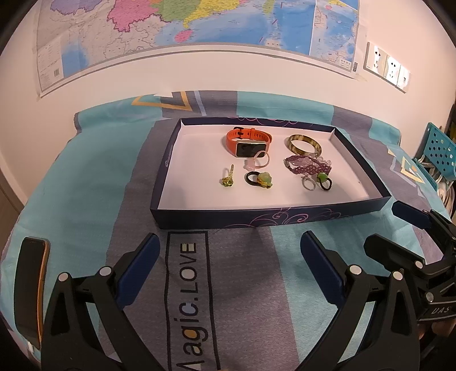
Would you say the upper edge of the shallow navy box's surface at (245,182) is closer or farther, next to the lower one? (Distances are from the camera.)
farther

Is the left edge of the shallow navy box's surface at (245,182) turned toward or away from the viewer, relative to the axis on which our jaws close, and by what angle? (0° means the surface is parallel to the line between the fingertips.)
2° toward the viewer

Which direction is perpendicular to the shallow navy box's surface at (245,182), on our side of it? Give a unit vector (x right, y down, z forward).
(0.05, -0.68, -0.73)

